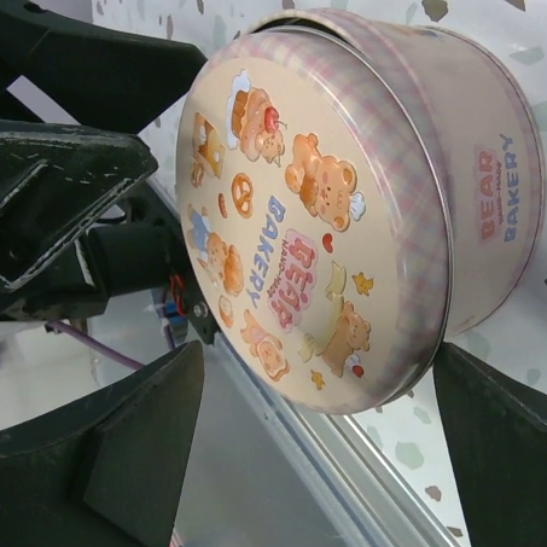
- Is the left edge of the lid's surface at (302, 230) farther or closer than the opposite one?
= farther
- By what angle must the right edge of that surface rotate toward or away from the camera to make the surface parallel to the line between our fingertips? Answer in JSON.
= {"turn": "away", "degrees": 44}
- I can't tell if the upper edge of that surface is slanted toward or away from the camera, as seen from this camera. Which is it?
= toward
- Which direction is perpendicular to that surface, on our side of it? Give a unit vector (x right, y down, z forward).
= [-0.76, 0.30, -0.58]
